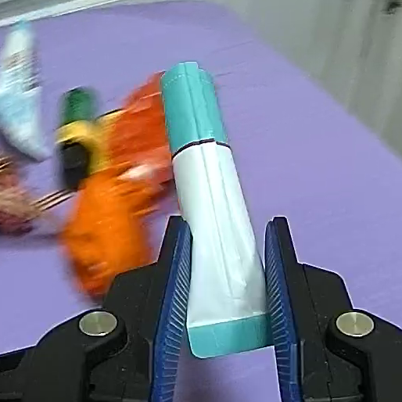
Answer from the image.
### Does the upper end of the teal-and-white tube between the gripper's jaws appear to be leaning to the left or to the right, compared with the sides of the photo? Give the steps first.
Ends: upper (182, 62); lower (244, 351)
Result: left

